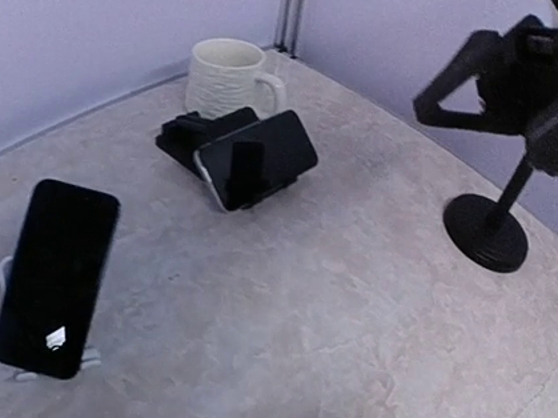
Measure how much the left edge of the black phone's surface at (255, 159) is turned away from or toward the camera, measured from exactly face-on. Toward by 35°
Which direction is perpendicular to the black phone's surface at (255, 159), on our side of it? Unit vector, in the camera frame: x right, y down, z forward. [0.60, -0.14, -0.79]
